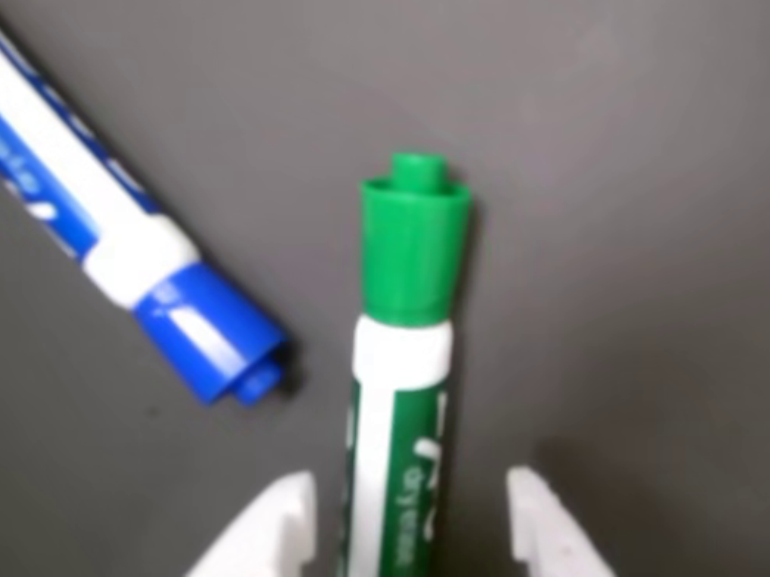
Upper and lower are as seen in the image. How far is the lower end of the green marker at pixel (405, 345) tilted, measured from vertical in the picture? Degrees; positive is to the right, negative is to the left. -5
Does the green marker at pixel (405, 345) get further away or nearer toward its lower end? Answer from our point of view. further away
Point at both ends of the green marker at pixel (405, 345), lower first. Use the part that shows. (386, 576) and (421, 154)
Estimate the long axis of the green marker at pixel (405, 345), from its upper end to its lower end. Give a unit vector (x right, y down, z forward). x=-0.06, y=0.93, z=0.35
